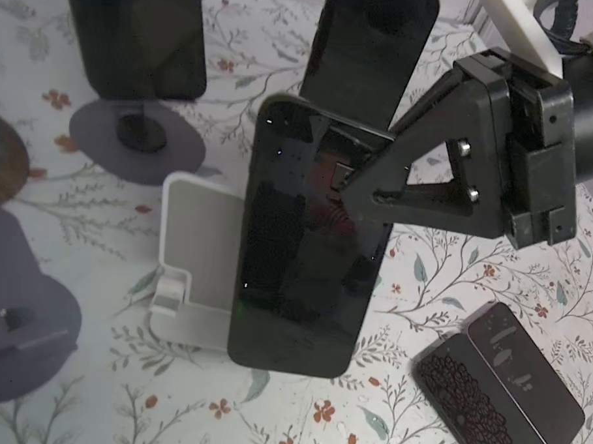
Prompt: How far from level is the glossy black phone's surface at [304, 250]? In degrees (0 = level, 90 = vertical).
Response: 74 degrees

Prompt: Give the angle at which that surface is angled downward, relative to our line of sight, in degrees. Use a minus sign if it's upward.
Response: 39

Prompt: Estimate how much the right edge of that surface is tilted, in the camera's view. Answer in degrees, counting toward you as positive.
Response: -12

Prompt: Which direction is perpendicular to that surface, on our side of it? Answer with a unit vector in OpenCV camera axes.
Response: [0.15, 0.58, -0.80]

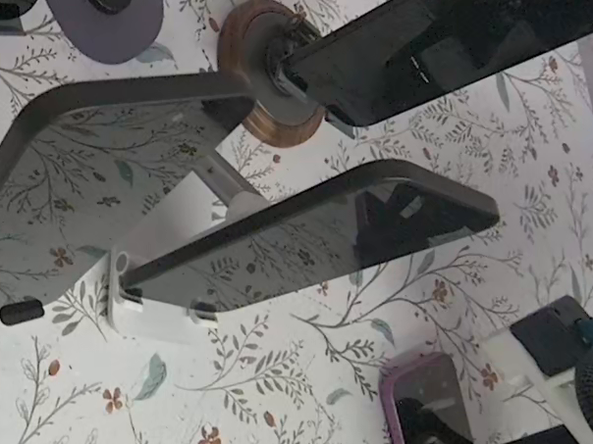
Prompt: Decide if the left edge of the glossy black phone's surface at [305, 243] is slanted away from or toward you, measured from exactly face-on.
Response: toward

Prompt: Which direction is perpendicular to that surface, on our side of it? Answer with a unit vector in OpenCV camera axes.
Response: [0.12, 0.92, -0.38]

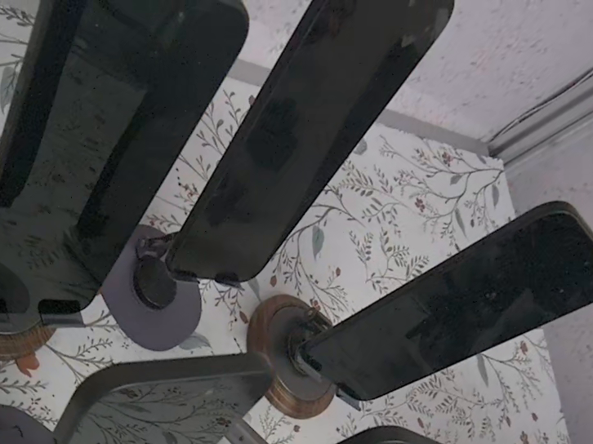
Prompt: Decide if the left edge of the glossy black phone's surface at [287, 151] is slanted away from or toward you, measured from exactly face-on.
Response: toward

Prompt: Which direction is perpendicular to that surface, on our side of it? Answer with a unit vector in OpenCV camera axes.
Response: [0.47, 0.65, -0.60]

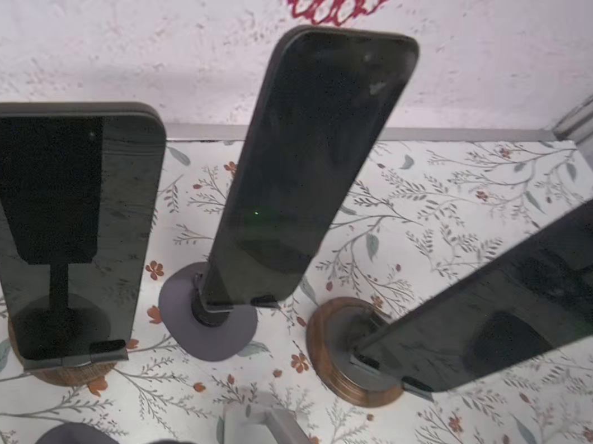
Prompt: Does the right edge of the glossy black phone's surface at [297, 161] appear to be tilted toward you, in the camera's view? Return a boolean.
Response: false

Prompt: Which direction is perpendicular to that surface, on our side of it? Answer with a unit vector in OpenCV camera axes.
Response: [0.45, 0.56, -0.70]

